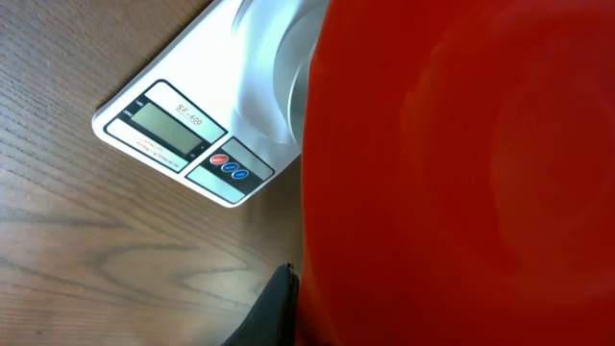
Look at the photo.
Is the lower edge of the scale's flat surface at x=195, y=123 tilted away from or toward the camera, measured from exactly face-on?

away

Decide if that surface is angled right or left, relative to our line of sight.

right

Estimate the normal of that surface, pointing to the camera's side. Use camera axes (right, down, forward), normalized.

x=0.45, y=0.65, z=-0.62

